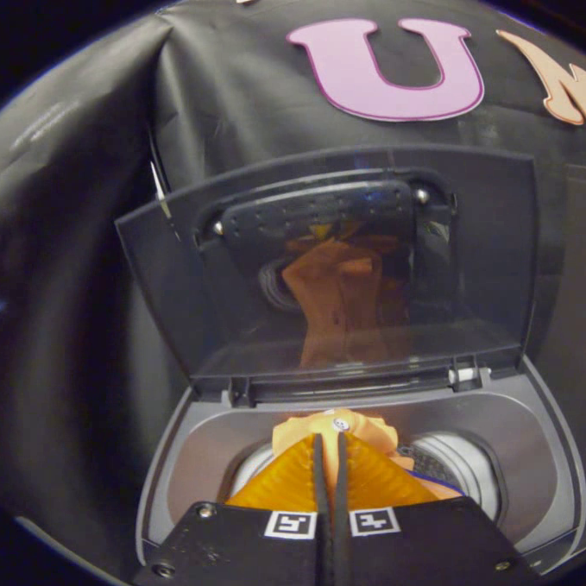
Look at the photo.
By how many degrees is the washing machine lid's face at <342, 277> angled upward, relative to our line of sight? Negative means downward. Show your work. Normal (right, down, forward): x=-0.15, y=0.43, z=-0.89
Result: -22
